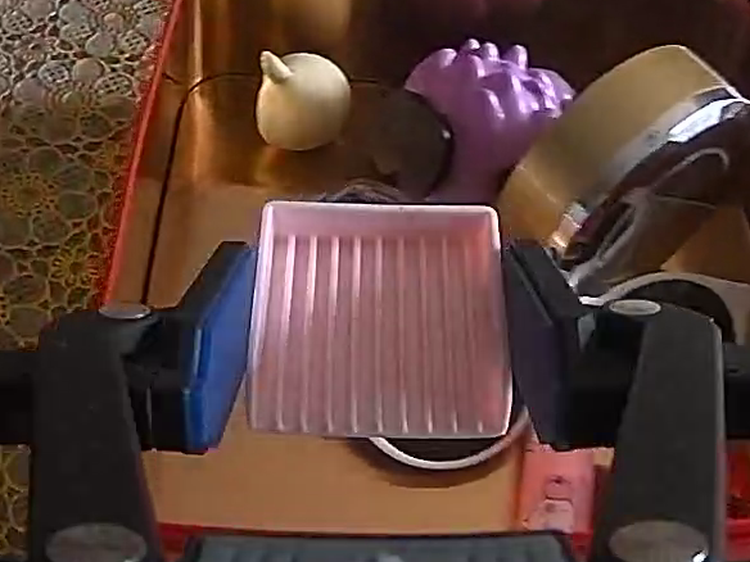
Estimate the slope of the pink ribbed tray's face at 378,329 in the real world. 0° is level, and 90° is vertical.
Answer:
12 deg.
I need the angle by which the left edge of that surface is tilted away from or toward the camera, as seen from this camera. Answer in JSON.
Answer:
{"direction": "away", "degrees": 4}
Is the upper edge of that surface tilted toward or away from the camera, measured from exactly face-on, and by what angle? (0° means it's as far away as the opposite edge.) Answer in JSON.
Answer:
{"direction": "away", "degrees": 24}
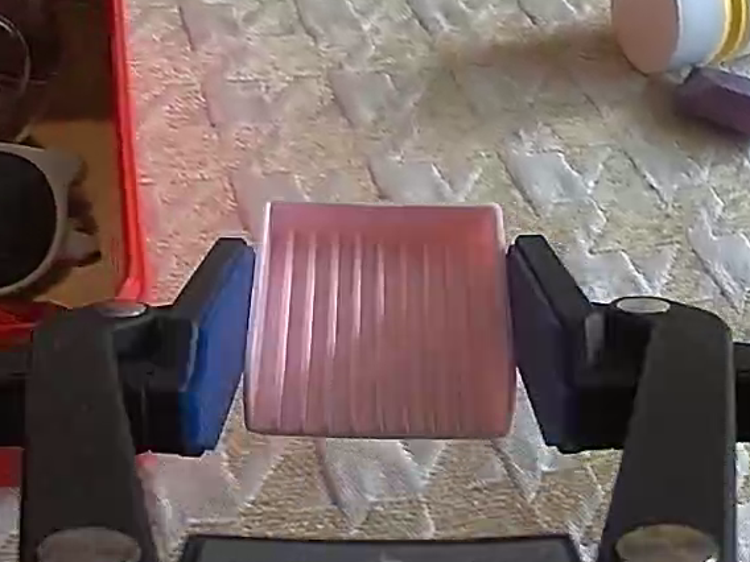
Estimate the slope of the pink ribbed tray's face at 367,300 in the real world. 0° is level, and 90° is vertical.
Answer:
12 deg.
